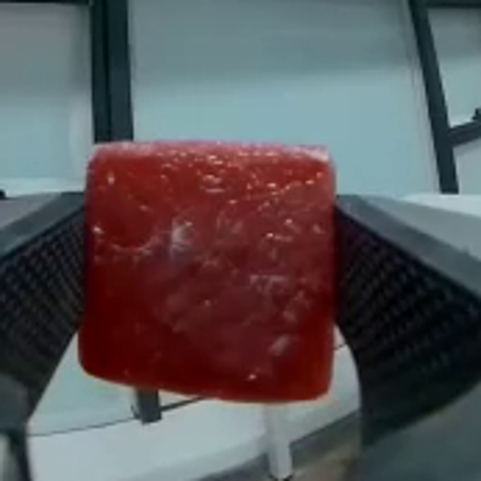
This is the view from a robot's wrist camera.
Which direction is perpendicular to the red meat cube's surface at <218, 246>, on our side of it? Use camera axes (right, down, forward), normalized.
(0.18, 0.13, -0.98)
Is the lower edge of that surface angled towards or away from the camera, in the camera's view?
Away.
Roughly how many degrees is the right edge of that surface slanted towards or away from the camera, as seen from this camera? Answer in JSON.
{"direction": "away", "degrees": 7}
